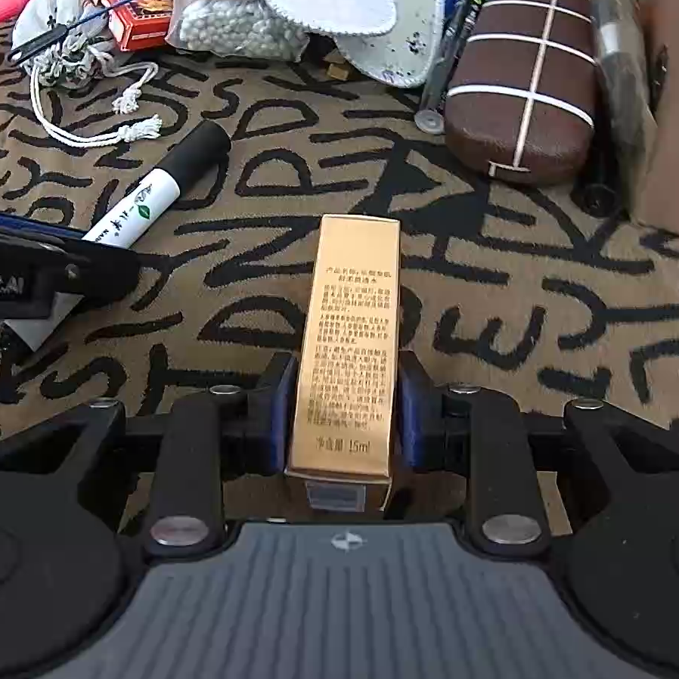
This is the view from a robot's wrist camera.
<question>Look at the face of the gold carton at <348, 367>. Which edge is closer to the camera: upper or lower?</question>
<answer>Lower.</answer>
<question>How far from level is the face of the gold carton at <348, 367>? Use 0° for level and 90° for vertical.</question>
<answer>5°.</answer>
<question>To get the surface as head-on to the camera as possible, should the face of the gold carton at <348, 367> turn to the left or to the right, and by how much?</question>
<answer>0°.</answer>
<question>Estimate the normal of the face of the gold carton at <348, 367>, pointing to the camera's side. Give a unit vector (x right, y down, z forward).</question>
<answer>[-0.02, -0.48, -0.87]</answer>
